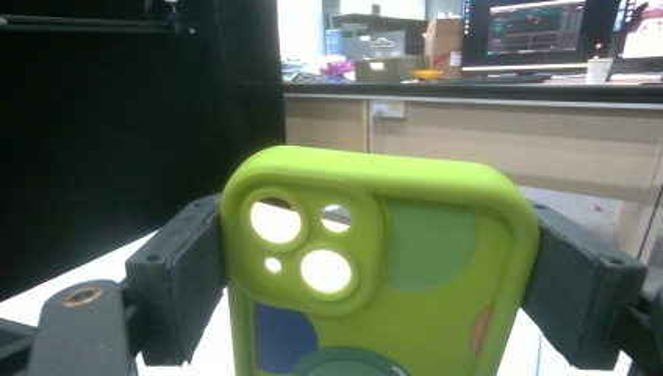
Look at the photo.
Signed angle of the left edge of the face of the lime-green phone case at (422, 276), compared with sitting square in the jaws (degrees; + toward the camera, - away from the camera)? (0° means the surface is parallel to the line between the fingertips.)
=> -7
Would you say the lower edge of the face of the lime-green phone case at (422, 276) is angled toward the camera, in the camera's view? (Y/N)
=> N
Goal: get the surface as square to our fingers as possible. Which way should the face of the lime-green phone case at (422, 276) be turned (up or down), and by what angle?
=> turn it down by 2 deg
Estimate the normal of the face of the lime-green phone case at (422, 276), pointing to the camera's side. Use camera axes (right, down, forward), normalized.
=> [-0.11, 0.27, -0.95]
